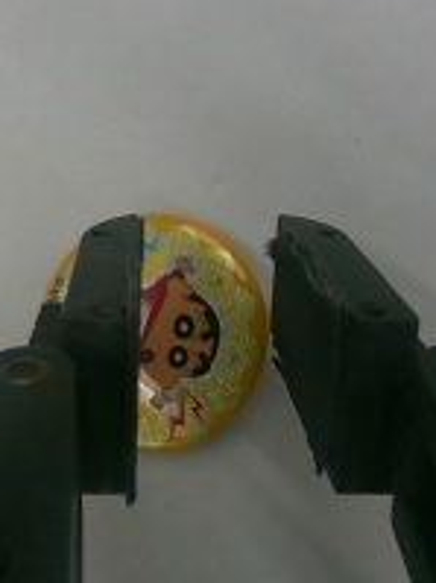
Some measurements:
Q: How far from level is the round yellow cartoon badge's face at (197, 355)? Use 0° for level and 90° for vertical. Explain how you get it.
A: Normal (right, down, forward): [0.12, 0.04, -0.99]
Up: [0.03, -0.11, -0.99]
Result: 10 deg
